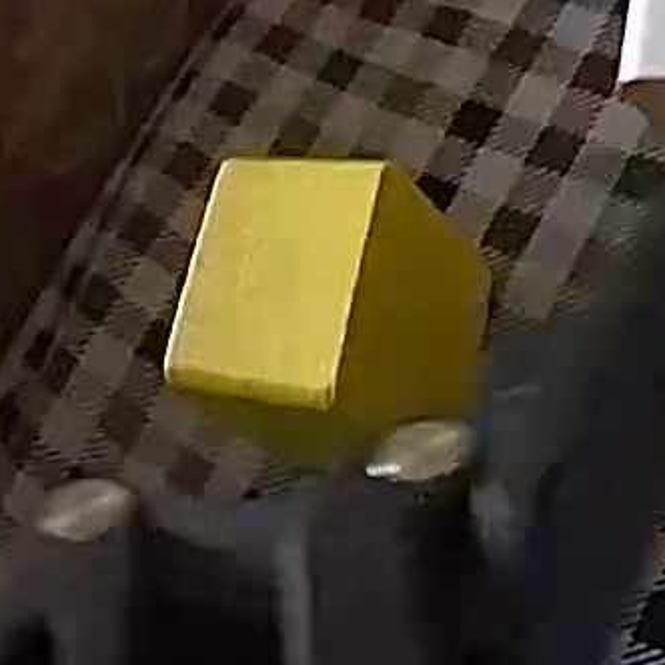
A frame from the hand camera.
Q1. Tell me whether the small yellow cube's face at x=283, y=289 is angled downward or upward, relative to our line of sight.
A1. upward

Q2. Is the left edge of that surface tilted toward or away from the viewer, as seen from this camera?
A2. away from the viewer

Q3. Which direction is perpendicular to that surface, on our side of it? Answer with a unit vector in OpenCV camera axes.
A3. x=-0.54, y=-0.40, z=-0.74

